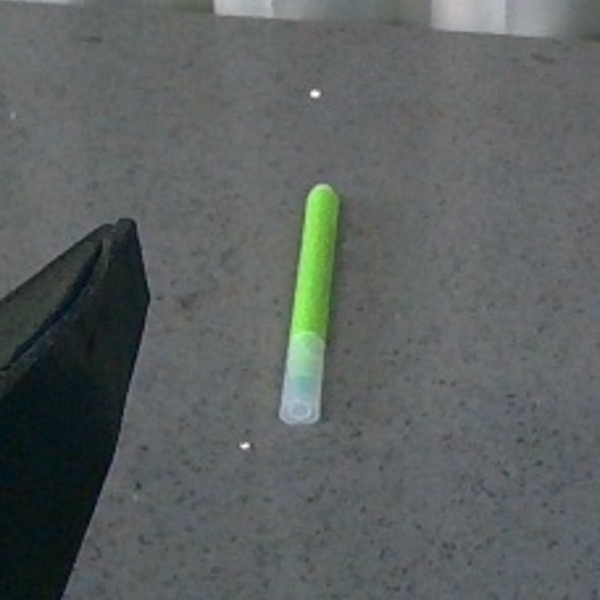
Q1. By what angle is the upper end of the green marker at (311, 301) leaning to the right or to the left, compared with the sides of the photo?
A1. Right by 6°

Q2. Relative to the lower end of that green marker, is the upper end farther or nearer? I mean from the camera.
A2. Farther

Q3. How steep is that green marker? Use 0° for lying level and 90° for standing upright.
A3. 1°

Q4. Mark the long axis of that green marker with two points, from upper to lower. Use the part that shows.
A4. (324, 185) and (299, 423)

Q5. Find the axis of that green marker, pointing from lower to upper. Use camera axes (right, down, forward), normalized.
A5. (0.07, -0.71, 0.70)

